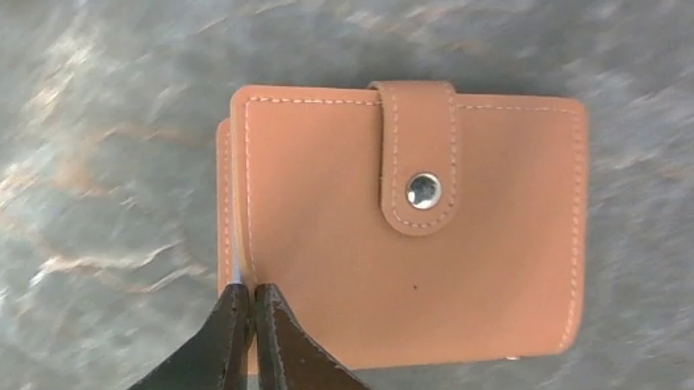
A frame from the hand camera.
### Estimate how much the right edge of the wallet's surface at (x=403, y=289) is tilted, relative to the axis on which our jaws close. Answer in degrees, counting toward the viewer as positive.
-10

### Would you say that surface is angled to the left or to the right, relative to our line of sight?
Right

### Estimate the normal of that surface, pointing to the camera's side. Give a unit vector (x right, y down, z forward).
(0.31, 0.01, -0.95)

